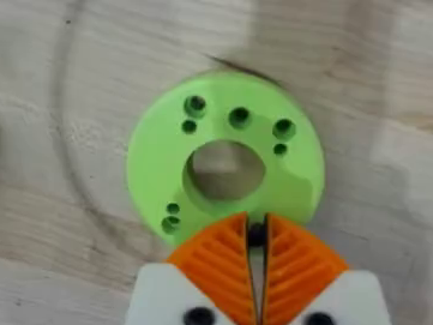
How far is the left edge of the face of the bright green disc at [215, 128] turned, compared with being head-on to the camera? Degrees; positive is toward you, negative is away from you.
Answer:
-5
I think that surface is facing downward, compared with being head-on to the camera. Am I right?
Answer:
yep
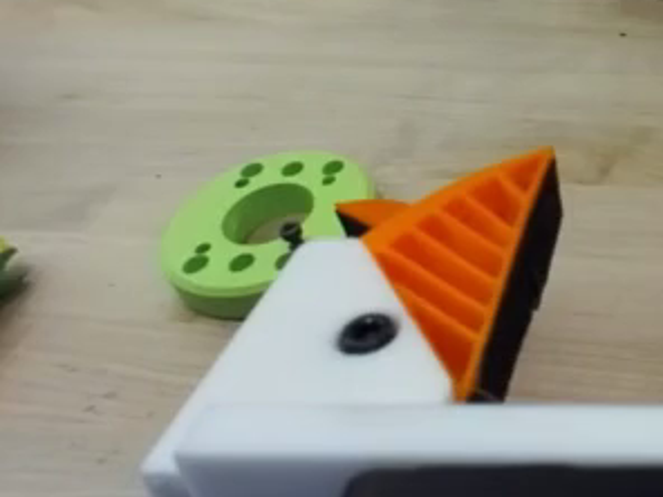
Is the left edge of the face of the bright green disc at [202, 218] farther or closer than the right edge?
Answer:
farther
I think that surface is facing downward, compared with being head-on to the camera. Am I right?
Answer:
nope
